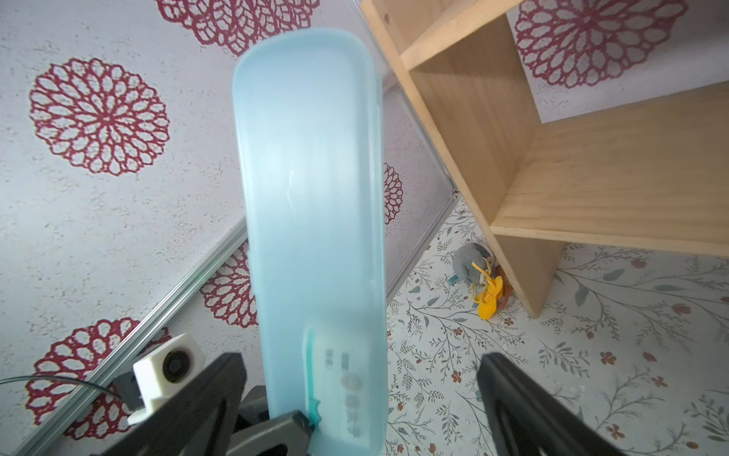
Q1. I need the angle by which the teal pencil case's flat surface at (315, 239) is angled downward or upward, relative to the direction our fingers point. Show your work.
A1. Normal (right, down, forward): (-0.24, 0.19, -0.95)
Fingers: (0.00, -0.46, 0.89)
Result: Up by 16 degrees.

